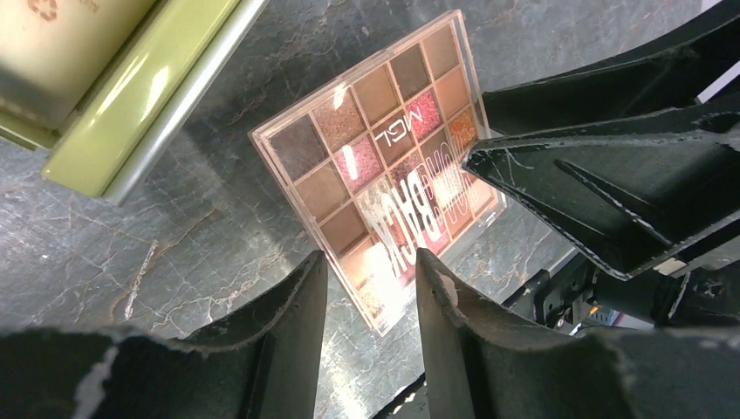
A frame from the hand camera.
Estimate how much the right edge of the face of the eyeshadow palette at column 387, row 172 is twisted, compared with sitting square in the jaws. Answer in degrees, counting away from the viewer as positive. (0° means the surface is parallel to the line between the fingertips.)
36
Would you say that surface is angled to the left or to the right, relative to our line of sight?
Right
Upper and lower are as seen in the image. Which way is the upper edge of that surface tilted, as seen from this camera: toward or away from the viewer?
Toward
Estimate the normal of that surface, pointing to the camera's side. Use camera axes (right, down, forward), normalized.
[0.57, 0.20, -0.79]
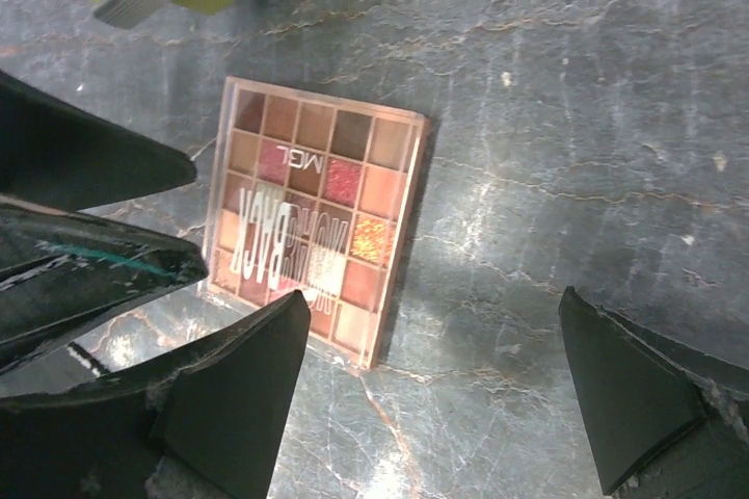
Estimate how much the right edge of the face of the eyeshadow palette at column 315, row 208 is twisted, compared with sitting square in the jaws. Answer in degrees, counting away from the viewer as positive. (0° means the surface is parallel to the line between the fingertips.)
-27
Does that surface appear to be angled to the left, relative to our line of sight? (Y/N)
Y
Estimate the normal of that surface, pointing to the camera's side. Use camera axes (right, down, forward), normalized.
[-0.58, 0.07, -0.82]
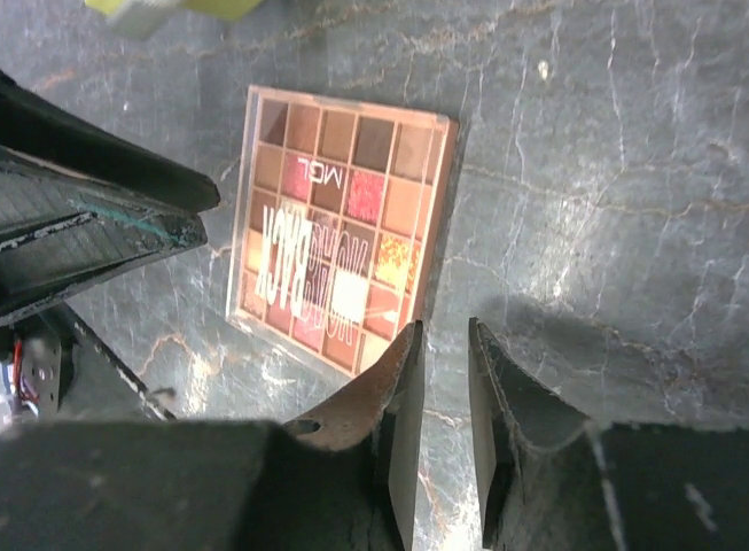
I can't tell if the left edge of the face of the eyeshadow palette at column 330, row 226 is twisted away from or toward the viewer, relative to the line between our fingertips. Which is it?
Away
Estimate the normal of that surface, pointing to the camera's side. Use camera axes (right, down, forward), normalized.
[-0.71, 0.09, -0.70]
